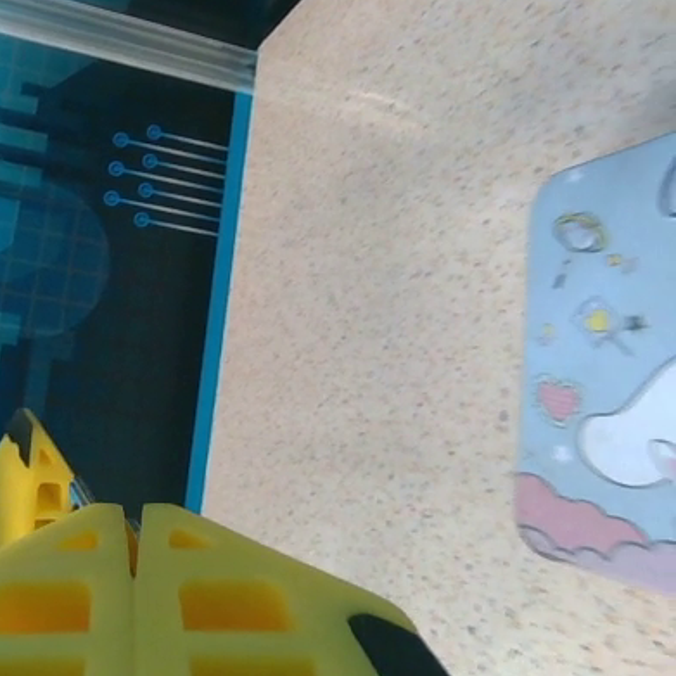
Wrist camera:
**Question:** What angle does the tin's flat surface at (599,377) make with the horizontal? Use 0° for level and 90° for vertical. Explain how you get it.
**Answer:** Normal (right, down, forward): [-0.85, -0.15, -0.50]
Up: [-0.85, -0.16, -0.50]
Result: 1 degree

